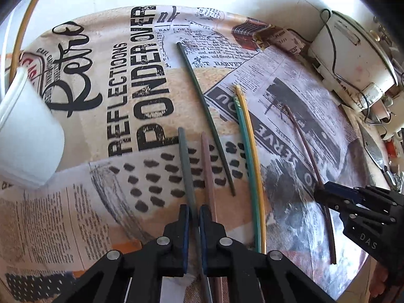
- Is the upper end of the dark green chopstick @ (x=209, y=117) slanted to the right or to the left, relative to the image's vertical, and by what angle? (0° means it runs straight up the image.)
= 20° to the left
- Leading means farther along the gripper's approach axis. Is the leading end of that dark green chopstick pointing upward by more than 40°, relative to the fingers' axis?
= Yep
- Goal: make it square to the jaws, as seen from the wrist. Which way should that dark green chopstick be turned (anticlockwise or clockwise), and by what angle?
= Turn it 17° clockwise
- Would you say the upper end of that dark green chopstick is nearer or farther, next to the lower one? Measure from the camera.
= Farther
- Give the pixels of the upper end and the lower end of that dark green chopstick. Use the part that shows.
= (x=178, y=42) and (x=235, y=195)
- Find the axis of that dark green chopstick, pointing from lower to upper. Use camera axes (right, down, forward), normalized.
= [-0.27, -0.90, 0.34]
